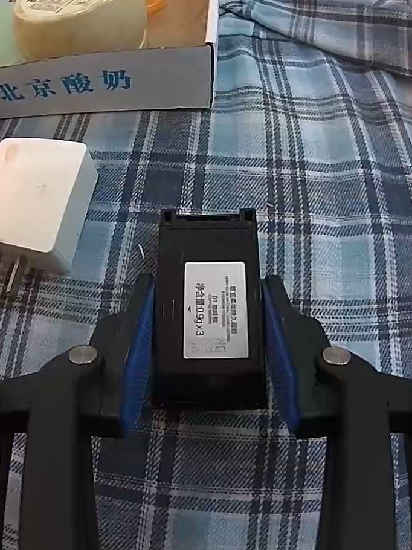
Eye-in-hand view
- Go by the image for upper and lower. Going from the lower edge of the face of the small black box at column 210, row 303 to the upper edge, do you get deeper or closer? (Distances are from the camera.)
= Deeper
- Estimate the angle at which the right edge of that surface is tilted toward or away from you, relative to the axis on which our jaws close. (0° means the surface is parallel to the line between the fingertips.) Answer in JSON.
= {"direction": "toward", "degrees": 3}
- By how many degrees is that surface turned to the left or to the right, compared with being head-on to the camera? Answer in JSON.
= {"direction": "left", "degrees": 2}
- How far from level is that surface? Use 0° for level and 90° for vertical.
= 1°
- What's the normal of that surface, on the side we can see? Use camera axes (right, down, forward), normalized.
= x=-0.04, y=-0.34, z=-0.94
